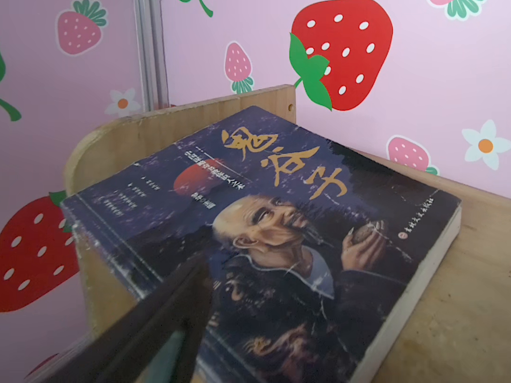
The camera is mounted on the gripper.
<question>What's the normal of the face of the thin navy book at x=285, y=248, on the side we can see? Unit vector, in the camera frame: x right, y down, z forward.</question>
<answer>x=-0.11, y=-0.80, z=-0.59</answer>
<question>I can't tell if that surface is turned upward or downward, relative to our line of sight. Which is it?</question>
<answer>up</answer>
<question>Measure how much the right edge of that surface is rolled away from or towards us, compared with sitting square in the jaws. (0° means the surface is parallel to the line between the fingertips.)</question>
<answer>away by 3 deg</answer>
